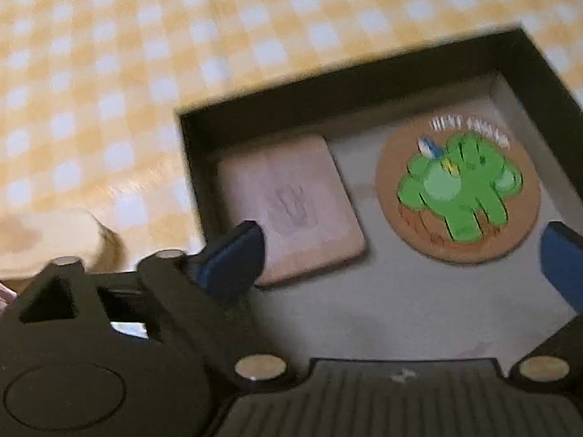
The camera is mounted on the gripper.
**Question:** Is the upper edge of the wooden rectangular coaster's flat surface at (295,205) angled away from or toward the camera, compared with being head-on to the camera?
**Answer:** Away

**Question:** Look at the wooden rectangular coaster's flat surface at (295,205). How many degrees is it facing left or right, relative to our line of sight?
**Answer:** Left by 2 degrees

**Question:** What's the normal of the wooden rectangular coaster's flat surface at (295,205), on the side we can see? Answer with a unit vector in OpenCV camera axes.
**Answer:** (-0.04, -0.34, -0.94)

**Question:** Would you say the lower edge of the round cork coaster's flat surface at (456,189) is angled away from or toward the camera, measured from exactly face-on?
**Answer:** Toward

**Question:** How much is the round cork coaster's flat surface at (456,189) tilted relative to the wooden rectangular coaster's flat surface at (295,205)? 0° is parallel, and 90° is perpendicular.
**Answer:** 3 degrees

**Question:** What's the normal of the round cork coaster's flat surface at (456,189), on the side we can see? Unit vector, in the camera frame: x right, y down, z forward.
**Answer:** (-0.08, -0.36, -0.93)

